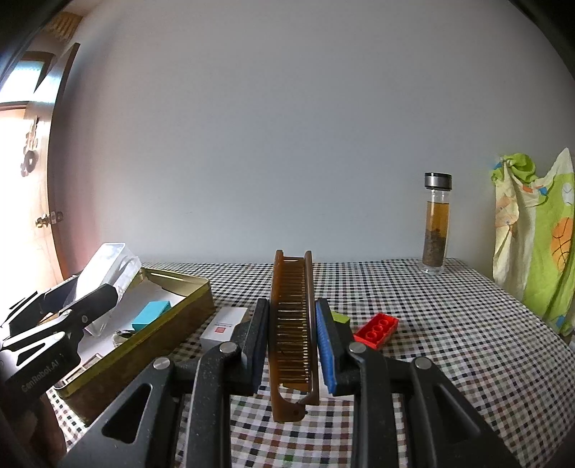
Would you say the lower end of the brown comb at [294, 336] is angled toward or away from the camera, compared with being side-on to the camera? Toward
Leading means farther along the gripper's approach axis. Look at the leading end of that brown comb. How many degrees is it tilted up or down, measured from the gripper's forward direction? Up by 35 degrees
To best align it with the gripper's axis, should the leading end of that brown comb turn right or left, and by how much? Turn it right by 2 degrees
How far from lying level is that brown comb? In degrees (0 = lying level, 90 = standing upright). 34 degrees
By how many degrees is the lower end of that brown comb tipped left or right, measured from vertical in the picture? Right by 2 degrees
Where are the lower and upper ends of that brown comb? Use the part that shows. [296, 421] and [291, 250]
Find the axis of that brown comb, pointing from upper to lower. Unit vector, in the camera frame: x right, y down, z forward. x=0.01, y=0.72, z=-0.69
